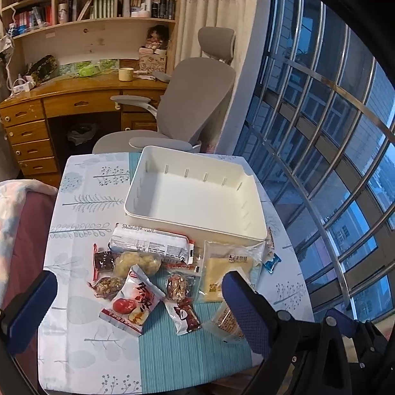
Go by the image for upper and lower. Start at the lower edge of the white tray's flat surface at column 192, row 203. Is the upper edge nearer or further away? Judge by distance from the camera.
further away
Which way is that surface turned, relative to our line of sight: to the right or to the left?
to the right
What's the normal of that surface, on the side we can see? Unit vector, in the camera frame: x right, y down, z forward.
(0.28, -0.66, -0.70)
